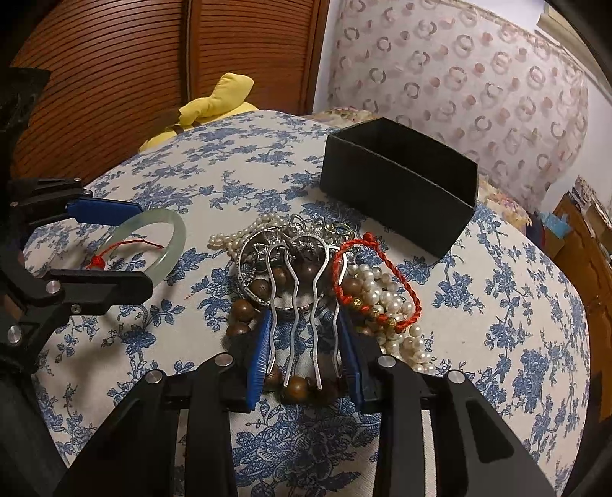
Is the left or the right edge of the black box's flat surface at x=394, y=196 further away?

Left.

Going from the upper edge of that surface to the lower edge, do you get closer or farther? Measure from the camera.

Farther.

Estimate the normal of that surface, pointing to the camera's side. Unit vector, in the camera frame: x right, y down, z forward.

[-0.59, 0.58, -0.56]

